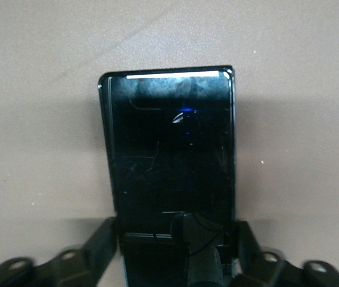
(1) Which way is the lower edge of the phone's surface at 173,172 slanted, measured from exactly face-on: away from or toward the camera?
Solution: away
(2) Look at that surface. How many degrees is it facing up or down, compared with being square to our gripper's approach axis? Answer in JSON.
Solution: {"direction": "down", "degrees": 5}
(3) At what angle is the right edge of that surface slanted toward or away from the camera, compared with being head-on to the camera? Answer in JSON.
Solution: {"direction": "toward", "degrees": 5}
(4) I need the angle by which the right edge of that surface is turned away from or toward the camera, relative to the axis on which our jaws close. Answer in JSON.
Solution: {"direction": "toward", "degrees": 1}
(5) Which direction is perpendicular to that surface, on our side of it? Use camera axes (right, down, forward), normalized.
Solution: (-0.10, 0.19, -0.98)
